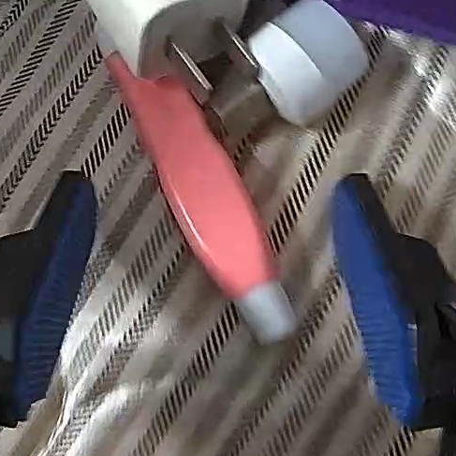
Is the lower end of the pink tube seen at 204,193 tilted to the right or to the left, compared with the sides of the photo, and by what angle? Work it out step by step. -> Ends: lower 281,337; upper 130,46
Result: 27 degrees right
